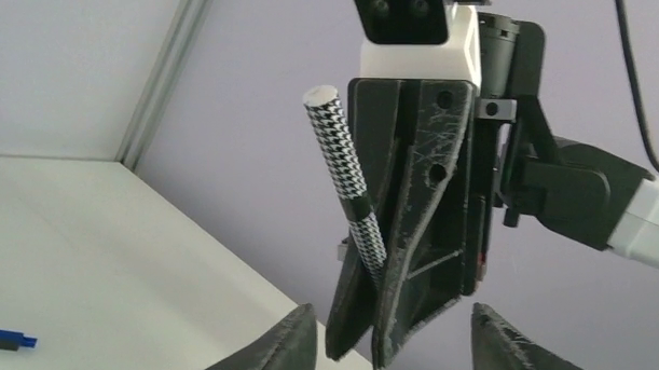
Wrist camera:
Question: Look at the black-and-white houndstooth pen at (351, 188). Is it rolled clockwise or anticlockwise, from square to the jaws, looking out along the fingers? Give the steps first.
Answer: Ends: lower (382, 282); upper (318, 86)
Axis, upper to lower (right, down, forward): (0.26, 0.70, 0.66)
Fingers: (0.10, -0.66, 0.75)
Result: Anticlockwise.

